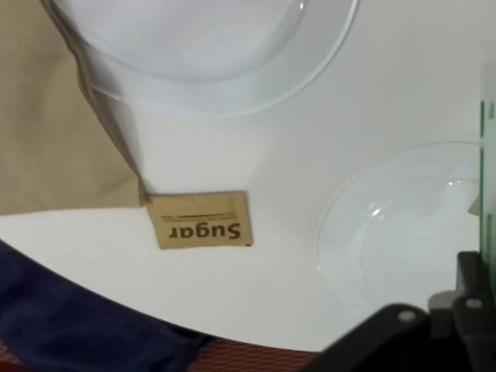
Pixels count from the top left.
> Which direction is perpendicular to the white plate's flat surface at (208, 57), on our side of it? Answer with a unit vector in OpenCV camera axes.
x=-0.14, y=0.53, z=-0.84
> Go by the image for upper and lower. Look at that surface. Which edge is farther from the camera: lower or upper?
The lower edge
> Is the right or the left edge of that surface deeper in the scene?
The left edge
